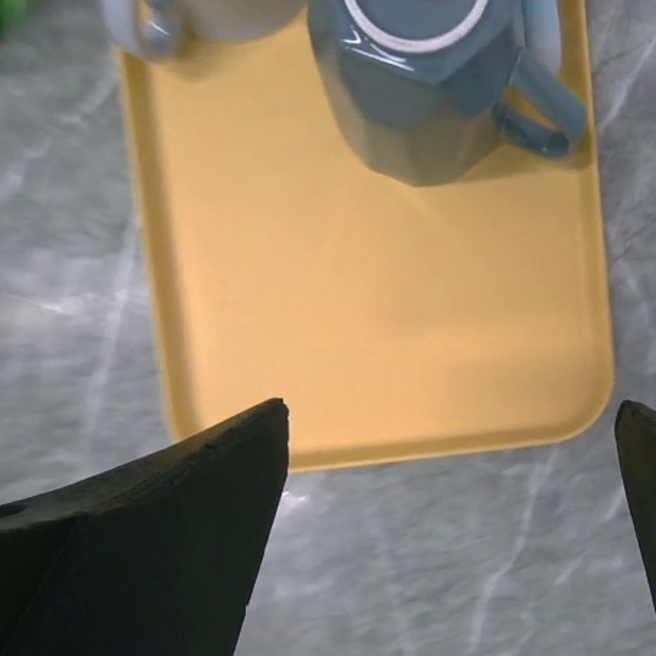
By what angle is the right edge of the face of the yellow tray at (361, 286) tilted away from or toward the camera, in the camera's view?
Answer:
toward by 6°
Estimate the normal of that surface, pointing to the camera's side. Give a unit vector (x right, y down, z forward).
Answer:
x=-0.16, y=0.05, z=-0.99
